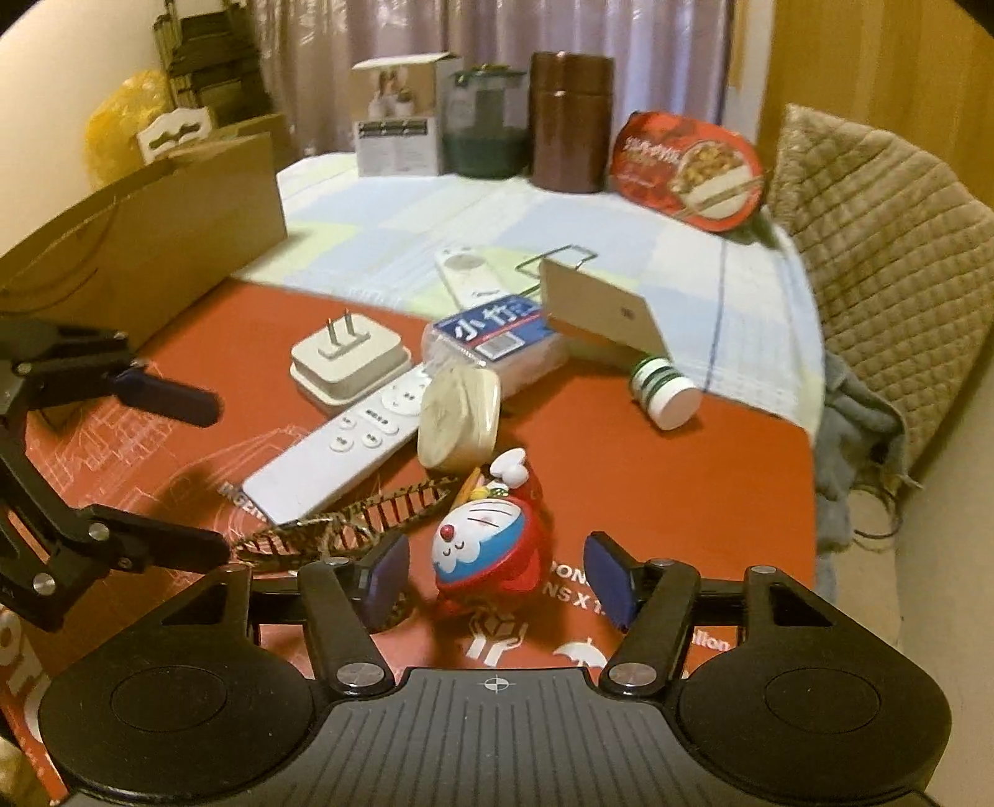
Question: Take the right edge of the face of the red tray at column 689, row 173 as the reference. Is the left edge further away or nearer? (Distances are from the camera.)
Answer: Further away

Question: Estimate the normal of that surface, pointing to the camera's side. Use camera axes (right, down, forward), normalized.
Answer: [-0.74, 0.23, -0.64]

